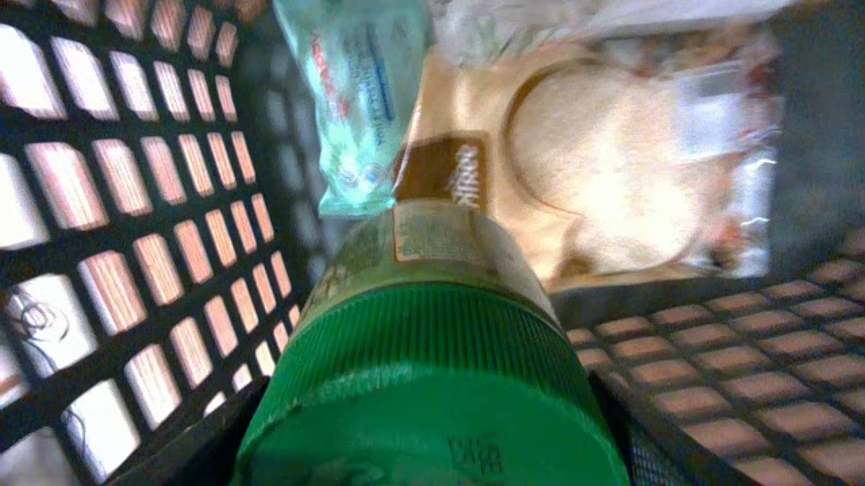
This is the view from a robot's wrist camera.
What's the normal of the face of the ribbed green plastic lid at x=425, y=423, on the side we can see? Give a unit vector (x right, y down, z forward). (0.02, 0.35, -0.94)
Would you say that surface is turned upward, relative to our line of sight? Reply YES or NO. NO
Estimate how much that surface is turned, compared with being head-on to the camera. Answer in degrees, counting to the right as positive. 0
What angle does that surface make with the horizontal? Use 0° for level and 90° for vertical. 7 degrees.
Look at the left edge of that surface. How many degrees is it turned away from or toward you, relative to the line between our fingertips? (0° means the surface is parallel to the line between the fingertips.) Toward by 1 degree.
